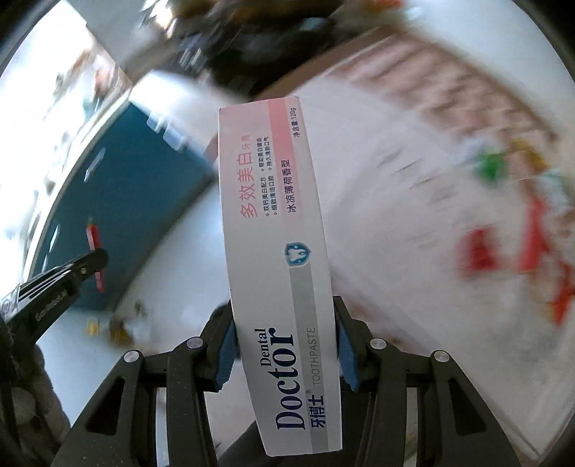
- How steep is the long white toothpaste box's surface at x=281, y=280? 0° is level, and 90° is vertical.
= 16°
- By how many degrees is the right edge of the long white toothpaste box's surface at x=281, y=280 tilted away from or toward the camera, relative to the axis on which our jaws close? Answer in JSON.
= {"direction": "toward", "degrees": 3}
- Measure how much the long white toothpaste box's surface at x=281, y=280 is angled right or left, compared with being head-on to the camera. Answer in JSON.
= {"direction": "left", "degrees": 4}
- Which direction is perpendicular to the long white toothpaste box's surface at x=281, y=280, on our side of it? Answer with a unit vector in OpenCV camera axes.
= x=-0.04, y=-0.12, z=-0.99
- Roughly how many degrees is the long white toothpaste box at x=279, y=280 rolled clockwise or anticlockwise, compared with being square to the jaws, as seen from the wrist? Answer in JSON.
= {"direction": "anticlockwise", "degrees": 7}
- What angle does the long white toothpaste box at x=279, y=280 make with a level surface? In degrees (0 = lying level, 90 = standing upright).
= 13°
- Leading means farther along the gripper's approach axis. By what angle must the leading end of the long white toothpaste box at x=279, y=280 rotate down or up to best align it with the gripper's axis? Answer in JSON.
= {"turn": "down", "degrees": 70}
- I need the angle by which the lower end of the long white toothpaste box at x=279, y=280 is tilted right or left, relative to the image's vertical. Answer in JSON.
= {"direction": "right", "degrees": 7}
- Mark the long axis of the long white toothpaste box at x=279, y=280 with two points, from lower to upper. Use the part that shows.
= x=303, y=456 and x=259, y=99
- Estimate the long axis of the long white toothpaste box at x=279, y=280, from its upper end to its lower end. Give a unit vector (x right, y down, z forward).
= x=0.12, y=0.98, z=-0.13
